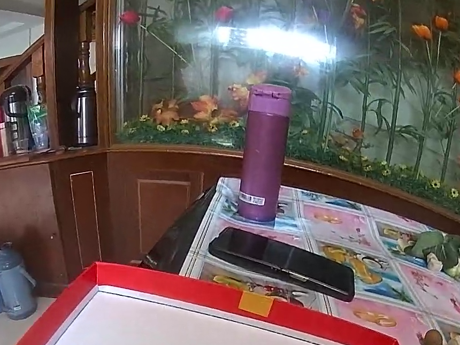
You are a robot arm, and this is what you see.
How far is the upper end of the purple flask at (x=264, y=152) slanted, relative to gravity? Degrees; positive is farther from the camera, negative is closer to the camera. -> 1
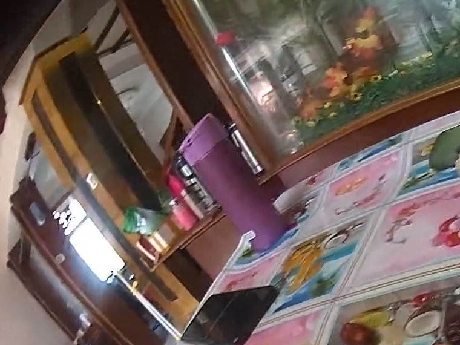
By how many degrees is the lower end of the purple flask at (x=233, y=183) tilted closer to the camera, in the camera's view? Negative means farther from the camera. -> -3
